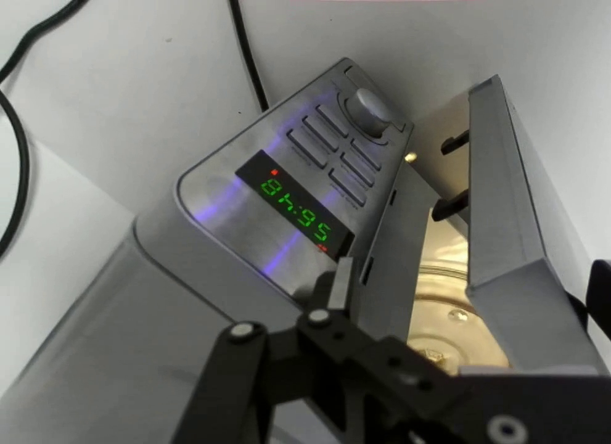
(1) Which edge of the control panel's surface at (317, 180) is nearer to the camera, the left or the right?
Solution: the left edge
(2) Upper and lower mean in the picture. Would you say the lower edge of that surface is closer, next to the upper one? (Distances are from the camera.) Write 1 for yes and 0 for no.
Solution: 1
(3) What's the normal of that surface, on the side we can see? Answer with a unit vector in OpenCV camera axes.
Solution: (0.60, -0.54, -0.60)
